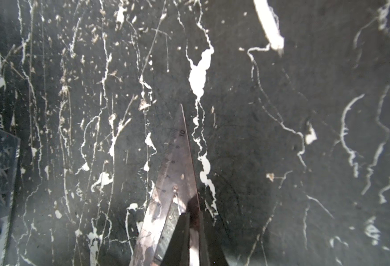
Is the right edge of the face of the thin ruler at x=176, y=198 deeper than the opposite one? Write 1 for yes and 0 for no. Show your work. Normal (right, down, forward): [-0.26, 0.03, -0.96]
Result: 0
